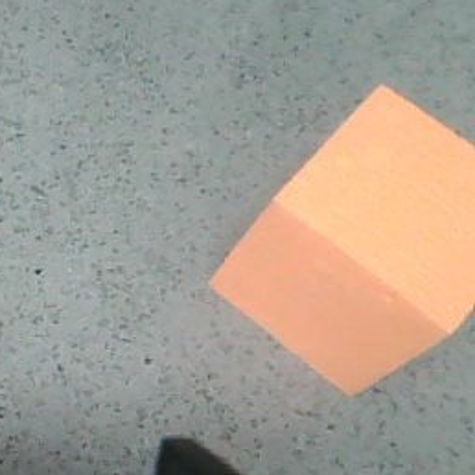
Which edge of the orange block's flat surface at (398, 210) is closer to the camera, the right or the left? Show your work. Normal (right, down, forward): (0.32, -0.44, -0.84)
Result: Left.
